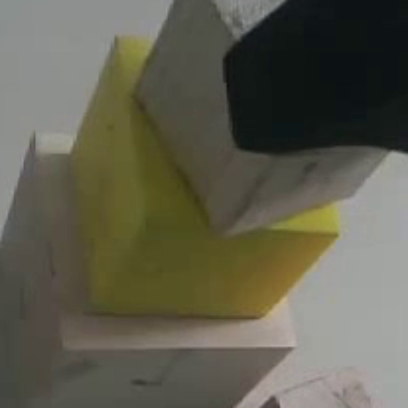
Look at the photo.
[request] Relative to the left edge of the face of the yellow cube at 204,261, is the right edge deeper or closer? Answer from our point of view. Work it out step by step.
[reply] Normal (right, down, forward): (0.12, 0.85, -0.51)
Result: deeper
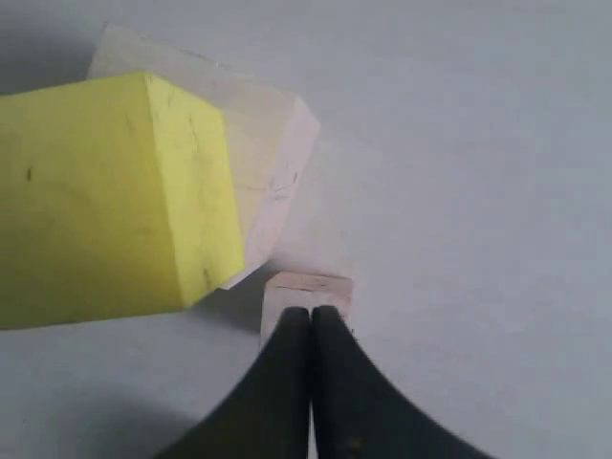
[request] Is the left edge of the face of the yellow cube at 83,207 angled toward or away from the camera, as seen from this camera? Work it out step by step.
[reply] Normal (right, down, forward): (-0.12, 0.09, -0.99)
Result: away
